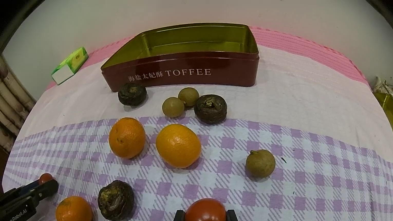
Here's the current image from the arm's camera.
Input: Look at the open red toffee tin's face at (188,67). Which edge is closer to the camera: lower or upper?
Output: Upper.
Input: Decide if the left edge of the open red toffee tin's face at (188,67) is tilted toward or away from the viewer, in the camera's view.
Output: Away.
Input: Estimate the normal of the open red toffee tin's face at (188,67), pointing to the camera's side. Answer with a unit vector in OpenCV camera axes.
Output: x=-0.15, y=0.69, z=-0.71
